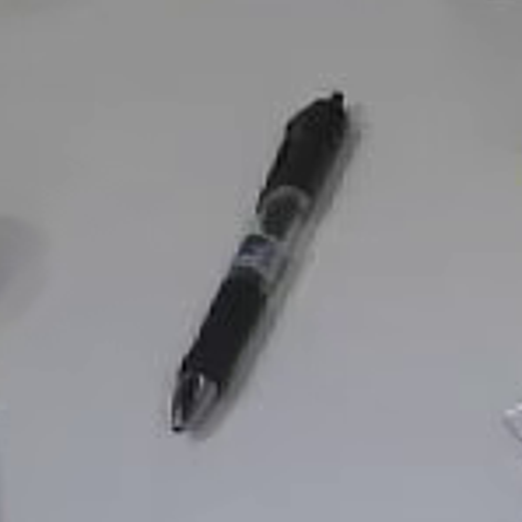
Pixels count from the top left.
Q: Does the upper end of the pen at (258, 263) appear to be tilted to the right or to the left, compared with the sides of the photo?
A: Right
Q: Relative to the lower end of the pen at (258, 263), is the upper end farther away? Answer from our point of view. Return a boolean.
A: True
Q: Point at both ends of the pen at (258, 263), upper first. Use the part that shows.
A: (337, 94) and (179, 431)
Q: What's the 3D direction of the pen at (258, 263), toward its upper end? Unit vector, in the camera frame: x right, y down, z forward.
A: (0.30, -0.63, 0.72)
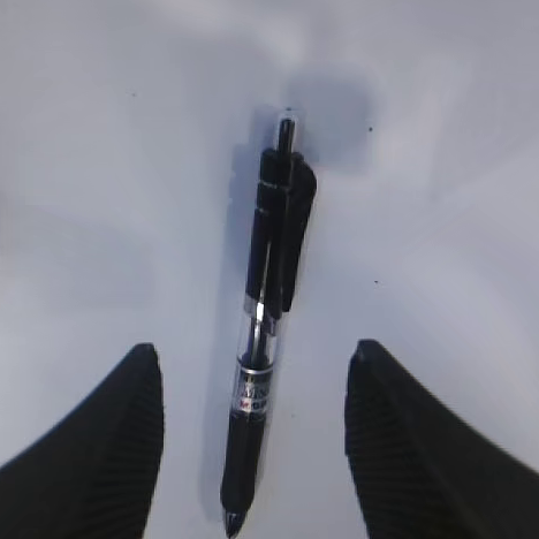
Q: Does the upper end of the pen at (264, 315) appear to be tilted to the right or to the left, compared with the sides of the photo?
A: Right
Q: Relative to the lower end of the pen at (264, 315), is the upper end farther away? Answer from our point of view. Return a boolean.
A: False
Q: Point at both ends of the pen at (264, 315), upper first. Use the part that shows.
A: (296, 116) and (229, 537)
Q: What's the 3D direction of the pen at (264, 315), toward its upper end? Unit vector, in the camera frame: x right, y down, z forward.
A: (0.14, -0.90, -0.41)
